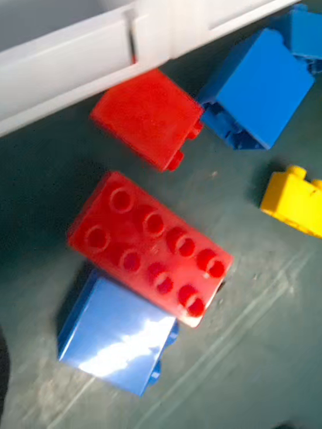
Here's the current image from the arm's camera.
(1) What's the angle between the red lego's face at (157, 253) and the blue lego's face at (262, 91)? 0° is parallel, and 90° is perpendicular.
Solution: 4 degrees
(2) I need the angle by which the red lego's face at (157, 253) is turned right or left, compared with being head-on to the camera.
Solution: 17 degrees right
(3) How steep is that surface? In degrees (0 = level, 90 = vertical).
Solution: 4 degrees
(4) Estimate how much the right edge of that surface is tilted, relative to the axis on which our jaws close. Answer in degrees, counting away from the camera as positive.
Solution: 19
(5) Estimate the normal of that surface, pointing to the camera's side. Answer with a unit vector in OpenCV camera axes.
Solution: [0.29, 0.11, -0.95]
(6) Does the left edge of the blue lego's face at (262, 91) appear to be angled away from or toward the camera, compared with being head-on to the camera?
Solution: toward
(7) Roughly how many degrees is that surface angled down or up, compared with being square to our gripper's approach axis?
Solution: 31 degrees up
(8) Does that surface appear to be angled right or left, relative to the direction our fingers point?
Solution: right
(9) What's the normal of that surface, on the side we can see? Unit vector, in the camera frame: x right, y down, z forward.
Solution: [0.25, 0.17, -0.95]
